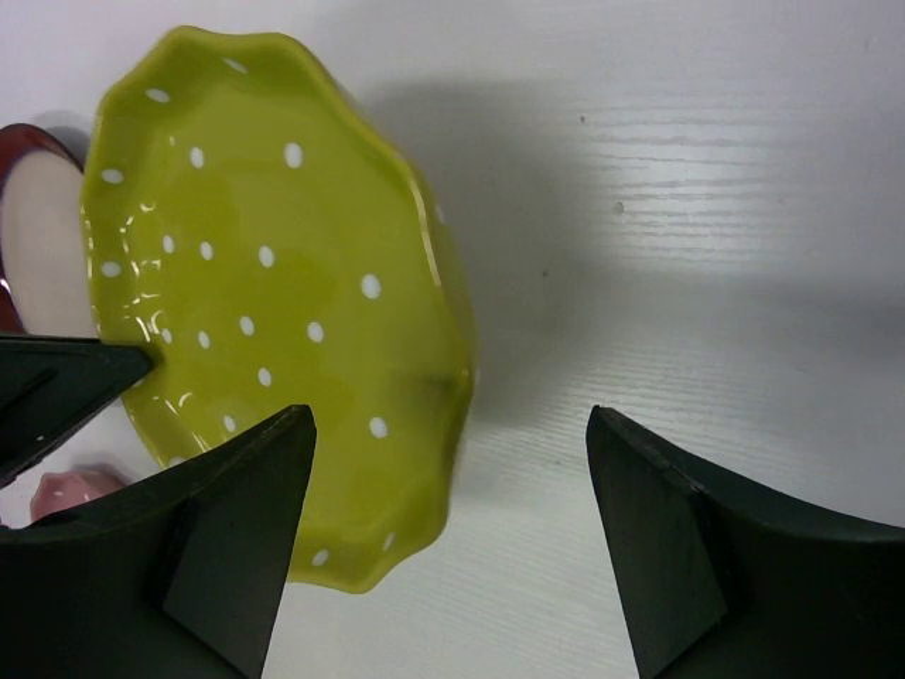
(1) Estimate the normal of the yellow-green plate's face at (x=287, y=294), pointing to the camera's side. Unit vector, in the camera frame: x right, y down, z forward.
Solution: (-0.53, 0.27, -0.80)
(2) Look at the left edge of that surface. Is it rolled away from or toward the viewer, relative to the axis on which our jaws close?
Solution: away from the viewer
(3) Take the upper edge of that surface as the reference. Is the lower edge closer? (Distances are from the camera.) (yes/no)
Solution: no
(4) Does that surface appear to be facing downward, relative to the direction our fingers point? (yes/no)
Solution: no
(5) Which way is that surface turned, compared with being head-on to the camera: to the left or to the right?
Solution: to the left
